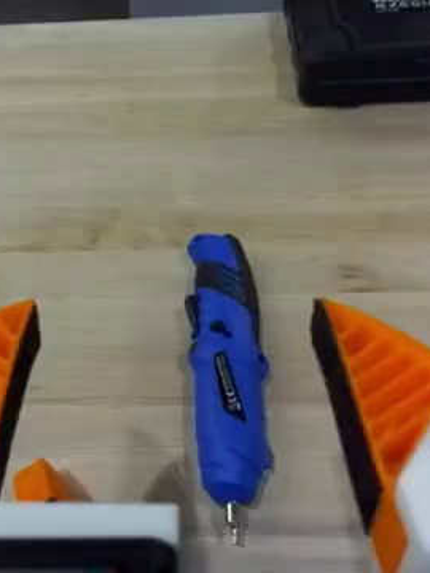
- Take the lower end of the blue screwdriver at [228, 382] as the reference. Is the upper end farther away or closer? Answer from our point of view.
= farther away
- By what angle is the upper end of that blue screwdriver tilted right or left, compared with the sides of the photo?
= 3 deg left
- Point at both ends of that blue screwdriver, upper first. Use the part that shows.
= [219, 233] and [237, 545]
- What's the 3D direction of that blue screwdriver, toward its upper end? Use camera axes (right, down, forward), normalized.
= [-0.04, -0.86, 0.51]
